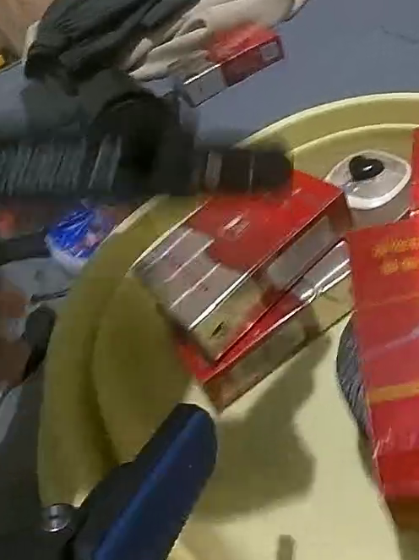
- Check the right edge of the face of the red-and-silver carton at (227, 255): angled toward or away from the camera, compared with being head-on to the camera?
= toward
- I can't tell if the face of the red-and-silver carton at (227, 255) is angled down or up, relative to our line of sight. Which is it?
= up
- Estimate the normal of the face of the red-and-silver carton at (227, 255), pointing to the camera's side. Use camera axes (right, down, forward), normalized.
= (-0.37, -0.56, -0.74)
